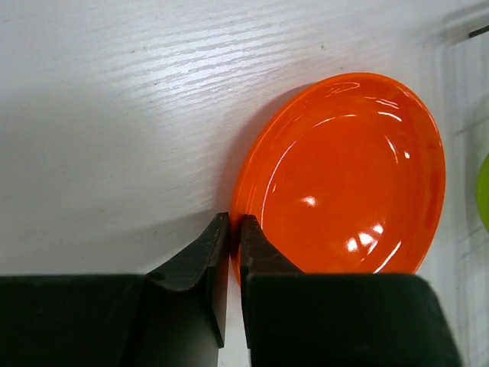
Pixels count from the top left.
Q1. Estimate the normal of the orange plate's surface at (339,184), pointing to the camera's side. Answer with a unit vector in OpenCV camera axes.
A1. x=0.36, y=0.22, z=-0.91

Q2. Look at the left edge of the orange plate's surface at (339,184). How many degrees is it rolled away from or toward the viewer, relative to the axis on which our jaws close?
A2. 22 degrees toward

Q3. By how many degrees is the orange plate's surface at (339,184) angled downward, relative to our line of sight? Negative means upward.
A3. 17

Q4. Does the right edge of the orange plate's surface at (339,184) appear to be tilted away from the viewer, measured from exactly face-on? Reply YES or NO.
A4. YES

